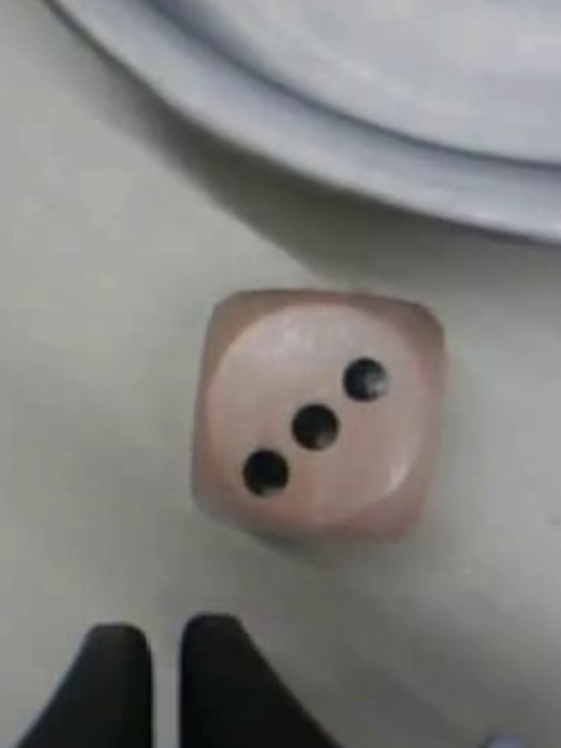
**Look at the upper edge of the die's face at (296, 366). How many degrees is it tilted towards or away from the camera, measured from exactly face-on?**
6° away from the camera

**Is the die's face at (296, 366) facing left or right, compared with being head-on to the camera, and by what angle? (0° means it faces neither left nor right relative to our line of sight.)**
2° left

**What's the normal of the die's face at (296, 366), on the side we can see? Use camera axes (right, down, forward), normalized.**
(-0.05, -0.09, -0.99)

